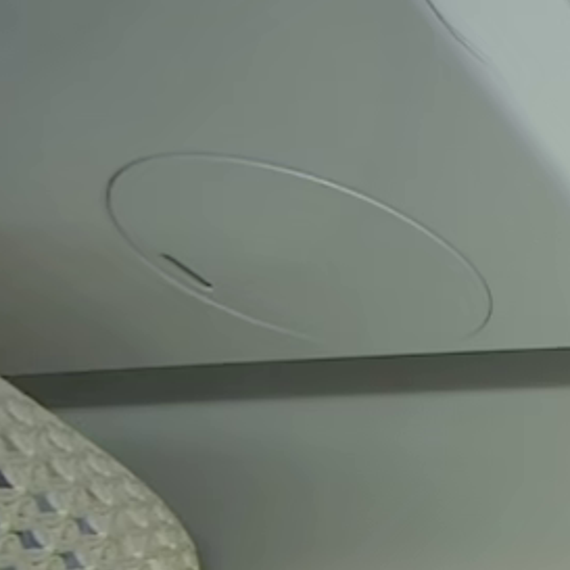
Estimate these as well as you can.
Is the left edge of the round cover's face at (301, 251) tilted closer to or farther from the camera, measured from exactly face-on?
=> Farther.
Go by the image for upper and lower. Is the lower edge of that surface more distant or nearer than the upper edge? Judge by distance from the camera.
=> More distant.
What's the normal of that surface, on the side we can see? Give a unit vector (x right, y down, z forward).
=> x=-0.32, y=0.82, z=-0.48
